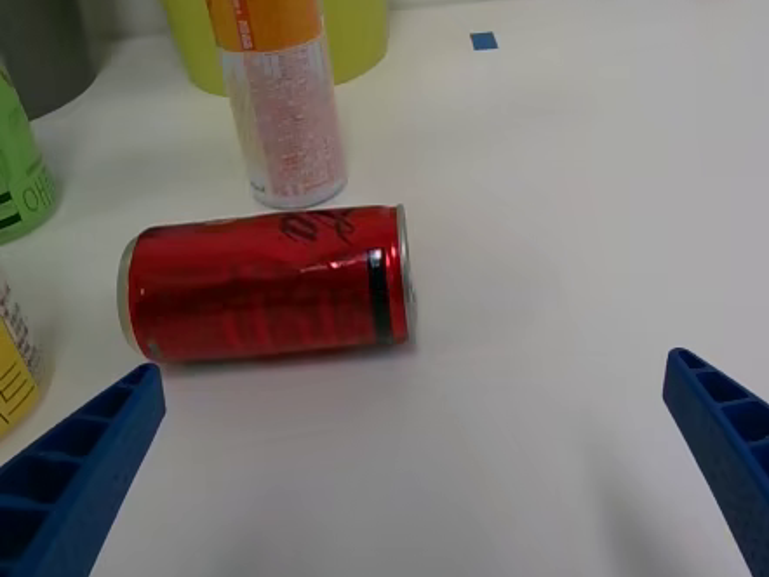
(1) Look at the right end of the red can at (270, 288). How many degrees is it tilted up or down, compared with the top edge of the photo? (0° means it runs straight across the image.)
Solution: 7 degrees up
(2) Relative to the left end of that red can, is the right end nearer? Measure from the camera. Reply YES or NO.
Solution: YES
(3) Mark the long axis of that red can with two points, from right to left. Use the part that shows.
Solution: (411, 271) and (117, 305)
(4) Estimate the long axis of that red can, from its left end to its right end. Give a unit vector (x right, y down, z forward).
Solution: [0.99, -0.11, -0.09]
